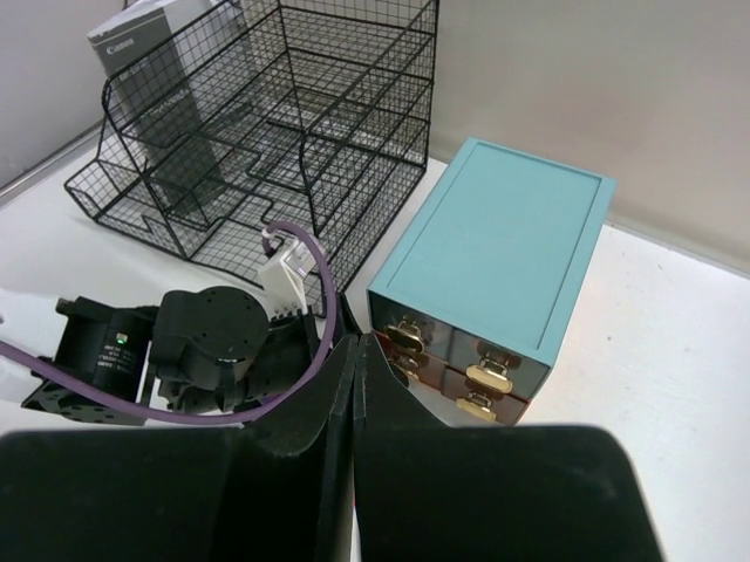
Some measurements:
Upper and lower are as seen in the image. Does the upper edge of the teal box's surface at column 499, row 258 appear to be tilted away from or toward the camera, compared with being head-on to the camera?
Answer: Away.
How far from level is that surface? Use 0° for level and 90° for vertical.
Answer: 0 deg.
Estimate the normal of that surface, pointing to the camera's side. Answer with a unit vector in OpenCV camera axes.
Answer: (-0.04, -0.59, -0.81)
